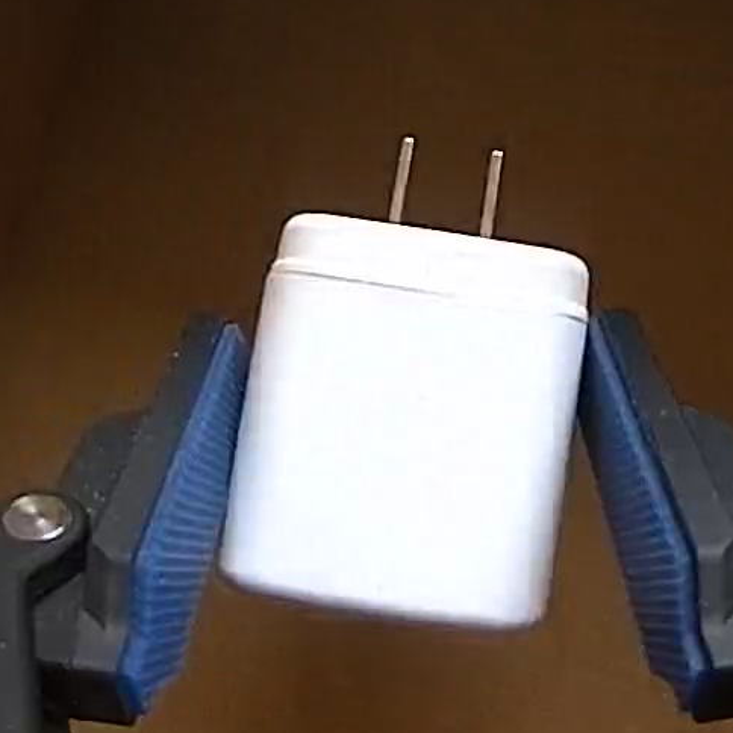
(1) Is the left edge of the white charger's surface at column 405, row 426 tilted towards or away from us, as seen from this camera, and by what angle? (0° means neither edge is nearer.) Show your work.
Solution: Normal (right, down, forward): [-0.05, -0.10, -0.99]
Result: 0°
